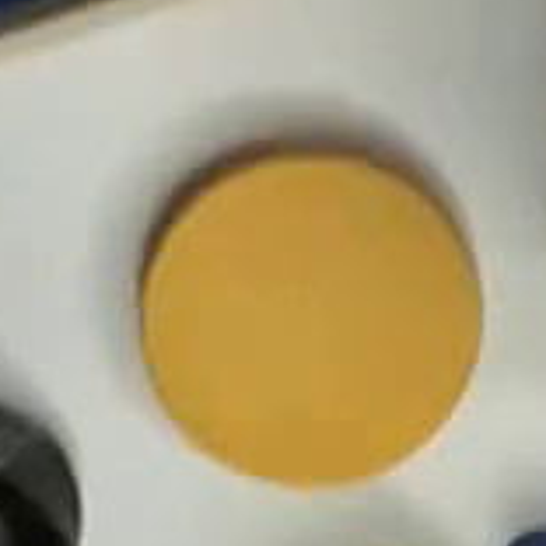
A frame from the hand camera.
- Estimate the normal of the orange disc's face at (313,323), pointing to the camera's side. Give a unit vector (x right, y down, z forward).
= x=0.11, y=0.27, z=-0.96
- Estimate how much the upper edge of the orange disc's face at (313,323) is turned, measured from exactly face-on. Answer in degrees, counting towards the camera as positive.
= 17
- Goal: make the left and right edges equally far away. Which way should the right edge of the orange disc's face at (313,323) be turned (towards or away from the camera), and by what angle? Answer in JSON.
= {"turn": "towards", "degrees": 8}
